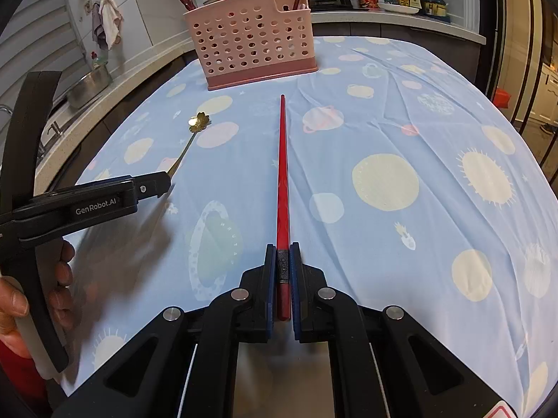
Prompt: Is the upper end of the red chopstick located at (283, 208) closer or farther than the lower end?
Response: Farther.

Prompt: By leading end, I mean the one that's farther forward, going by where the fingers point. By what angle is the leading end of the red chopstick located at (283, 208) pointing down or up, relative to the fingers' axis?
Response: Up by 35°.

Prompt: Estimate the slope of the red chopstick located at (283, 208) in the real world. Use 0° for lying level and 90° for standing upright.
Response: 2°.

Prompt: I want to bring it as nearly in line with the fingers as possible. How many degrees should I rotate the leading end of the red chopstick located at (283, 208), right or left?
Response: Turn it right by 1°.

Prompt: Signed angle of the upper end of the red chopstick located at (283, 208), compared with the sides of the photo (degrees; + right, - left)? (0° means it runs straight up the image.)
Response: 0

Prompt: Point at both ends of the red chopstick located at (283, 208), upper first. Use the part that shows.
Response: (282, 95) and (283, 320)

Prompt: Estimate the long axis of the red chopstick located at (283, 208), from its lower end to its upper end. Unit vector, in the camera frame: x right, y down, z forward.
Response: (0.01, -0.79, 0.61)

